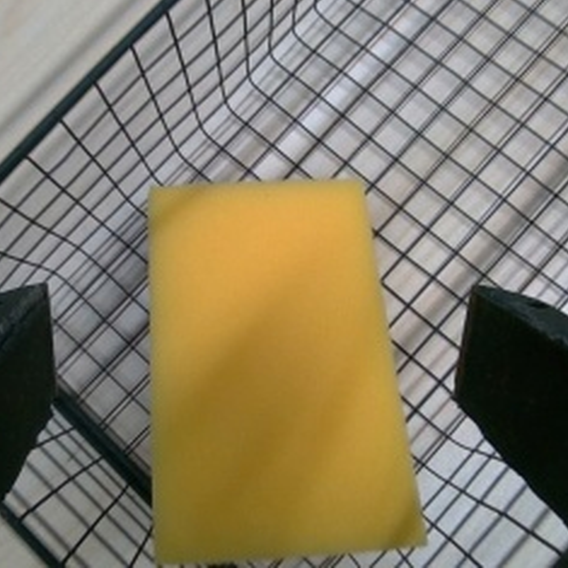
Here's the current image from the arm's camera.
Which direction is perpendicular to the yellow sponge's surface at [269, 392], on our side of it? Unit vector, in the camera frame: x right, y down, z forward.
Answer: (0.14, -0.31, -0.94)
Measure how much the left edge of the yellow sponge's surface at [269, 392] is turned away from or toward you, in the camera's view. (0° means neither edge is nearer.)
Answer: 6 degrees toward me.
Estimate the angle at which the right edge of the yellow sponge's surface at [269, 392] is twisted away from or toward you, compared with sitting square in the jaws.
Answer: 0 degrees.
